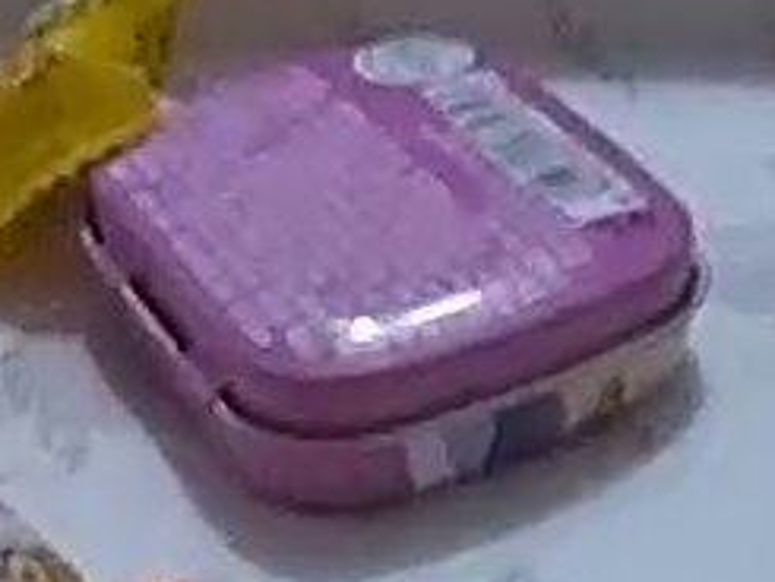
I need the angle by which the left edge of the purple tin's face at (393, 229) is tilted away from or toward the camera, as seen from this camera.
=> 6 degrees away.
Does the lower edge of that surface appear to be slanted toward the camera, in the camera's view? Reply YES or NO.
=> YES
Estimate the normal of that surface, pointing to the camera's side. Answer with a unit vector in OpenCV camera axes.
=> (-0.07, -0.80, -0.60)
